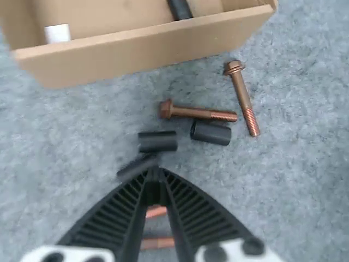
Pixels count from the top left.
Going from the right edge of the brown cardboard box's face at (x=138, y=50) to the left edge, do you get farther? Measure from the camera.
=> No
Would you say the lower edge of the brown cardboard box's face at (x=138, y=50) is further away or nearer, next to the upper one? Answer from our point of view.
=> Further away
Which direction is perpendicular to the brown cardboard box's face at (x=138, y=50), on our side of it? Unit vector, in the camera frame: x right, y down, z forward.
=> (0.26, 0.96, -0.10)
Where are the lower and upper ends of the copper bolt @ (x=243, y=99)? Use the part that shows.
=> (x=256, y=136) and (x=231, y=61)
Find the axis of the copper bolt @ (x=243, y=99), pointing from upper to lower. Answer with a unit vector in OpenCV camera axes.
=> (0.32, 0.95, 0.01)
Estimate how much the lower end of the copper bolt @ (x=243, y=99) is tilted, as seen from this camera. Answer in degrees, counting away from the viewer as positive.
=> -1
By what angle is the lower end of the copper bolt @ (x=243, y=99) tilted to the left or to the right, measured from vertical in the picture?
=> Right by 18°
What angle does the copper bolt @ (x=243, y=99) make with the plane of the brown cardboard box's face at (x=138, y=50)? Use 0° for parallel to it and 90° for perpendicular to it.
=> 83°
